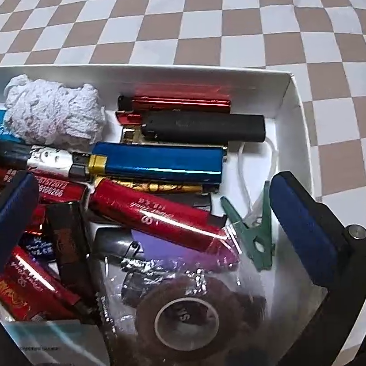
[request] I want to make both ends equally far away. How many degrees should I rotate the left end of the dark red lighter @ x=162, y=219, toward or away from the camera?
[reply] turn it 11° toward the camera
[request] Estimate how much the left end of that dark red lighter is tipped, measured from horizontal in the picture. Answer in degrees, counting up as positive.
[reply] 20
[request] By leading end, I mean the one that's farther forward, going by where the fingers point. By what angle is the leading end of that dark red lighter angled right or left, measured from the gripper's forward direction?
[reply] 67° left
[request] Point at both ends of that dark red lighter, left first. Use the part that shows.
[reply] x=92, y=190 and x=234, y=242
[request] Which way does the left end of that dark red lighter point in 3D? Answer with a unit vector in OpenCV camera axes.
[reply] x=-0.94, y=-0.32, z=0.16
